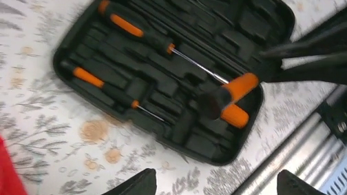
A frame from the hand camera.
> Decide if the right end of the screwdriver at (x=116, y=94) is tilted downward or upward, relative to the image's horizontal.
Down.
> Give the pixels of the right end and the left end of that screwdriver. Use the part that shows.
(x=164, y=121) and (x=61, y=62)
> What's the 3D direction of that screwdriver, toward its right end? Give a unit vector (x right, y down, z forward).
(0.86, 0.52, 0.03)
